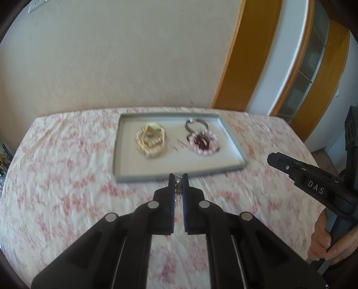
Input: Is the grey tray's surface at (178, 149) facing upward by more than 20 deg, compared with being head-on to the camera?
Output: Yes
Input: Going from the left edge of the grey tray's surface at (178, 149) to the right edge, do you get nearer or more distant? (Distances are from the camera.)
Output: More distant
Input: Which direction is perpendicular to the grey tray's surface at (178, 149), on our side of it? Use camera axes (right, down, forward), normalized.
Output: [0.16, -0.67, -0.73]
